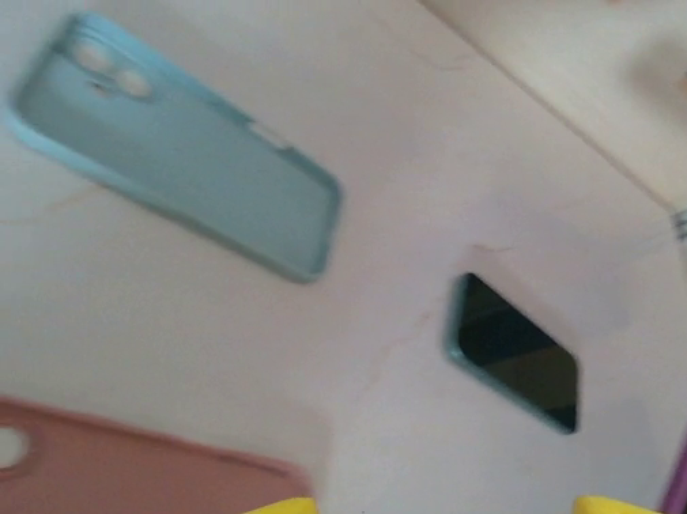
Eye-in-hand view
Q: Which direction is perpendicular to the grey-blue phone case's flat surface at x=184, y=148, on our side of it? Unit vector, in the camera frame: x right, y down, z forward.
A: x=0.58, y=-0.38, z=-0.72
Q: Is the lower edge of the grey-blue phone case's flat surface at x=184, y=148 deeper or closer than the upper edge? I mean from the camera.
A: closer
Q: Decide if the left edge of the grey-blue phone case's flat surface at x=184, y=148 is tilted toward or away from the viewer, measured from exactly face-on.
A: toward the viewer
